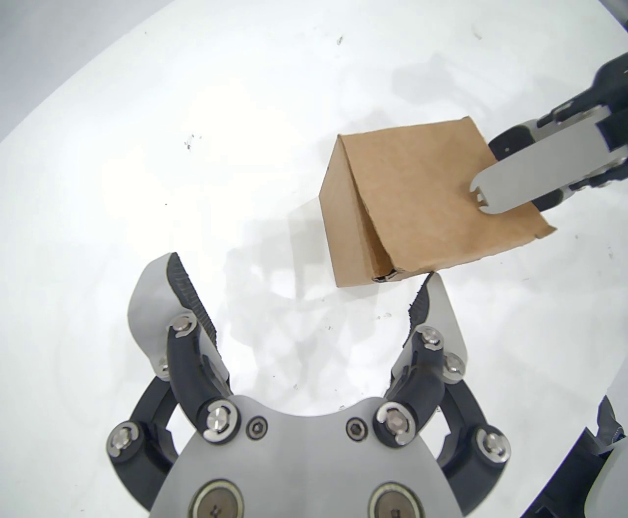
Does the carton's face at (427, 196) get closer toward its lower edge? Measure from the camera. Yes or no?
yes
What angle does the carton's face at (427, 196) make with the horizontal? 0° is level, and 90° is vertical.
14°
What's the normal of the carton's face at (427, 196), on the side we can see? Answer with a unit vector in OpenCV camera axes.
[0.01, -0.34, -0.94]
